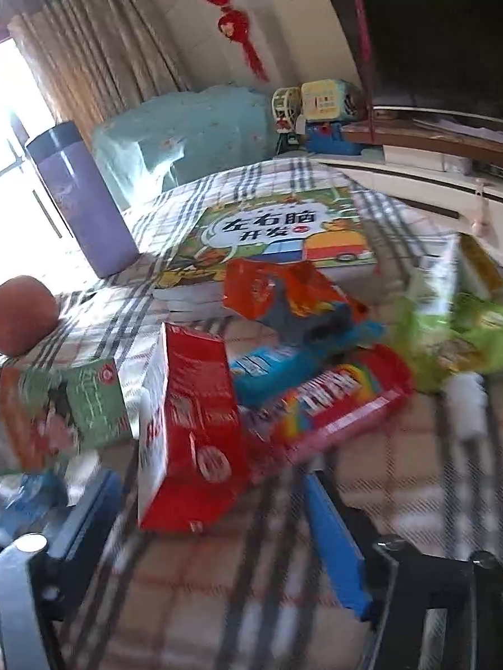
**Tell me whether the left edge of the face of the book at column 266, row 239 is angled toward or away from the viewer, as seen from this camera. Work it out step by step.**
Normal (right, down, forward): (-0.22, -0.75, -0.62)
Result: away

